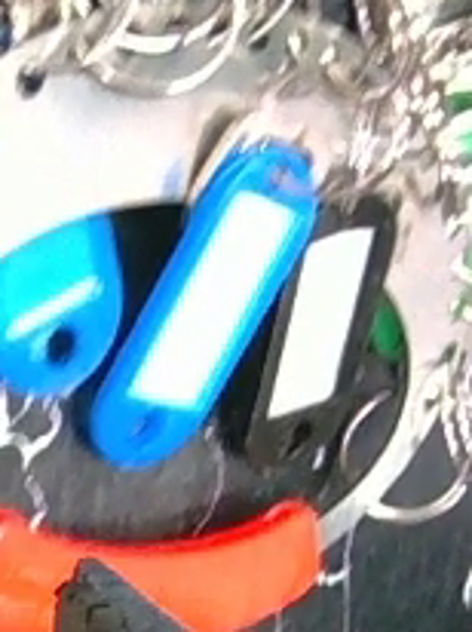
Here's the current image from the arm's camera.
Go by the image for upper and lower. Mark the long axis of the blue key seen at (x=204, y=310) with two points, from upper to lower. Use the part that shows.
(x=293, y=147) and (x=119, y=467)
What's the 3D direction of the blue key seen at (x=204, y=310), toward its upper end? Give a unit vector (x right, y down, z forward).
[0.47, -0.88, -0.06]
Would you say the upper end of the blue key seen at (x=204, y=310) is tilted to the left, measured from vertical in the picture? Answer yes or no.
No.
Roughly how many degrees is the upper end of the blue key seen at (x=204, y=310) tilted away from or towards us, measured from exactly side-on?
4 degrees towards.
